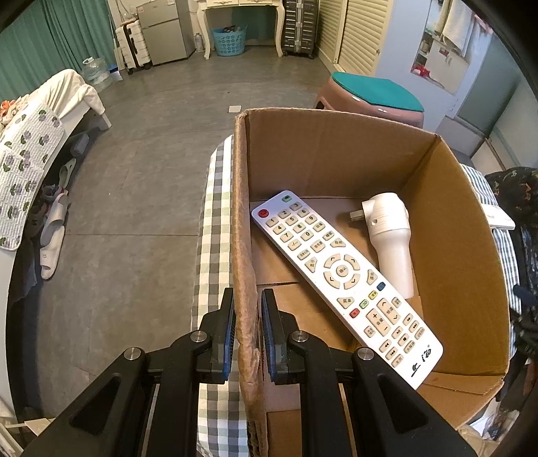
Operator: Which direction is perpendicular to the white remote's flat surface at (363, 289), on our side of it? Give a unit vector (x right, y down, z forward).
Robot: x=-0.11, y=-0.55, z=-0.83
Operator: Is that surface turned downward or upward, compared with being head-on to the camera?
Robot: upward
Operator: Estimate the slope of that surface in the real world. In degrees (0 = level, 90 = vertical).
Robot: 12 degrees
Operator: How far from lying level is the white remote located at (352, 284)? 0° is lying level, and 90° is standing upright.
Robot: 11 degrees
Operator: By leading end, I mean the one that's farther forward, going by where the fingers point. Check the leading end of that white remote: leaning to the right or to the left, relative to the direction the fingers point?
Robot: to the left
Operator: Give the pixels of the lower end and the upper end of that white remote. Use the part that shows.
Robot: (431, 374) and (263, 199)
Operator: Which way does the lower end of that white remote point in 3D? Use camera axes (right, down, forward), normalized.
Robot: x=0.62, y=0.62, z=-0.49
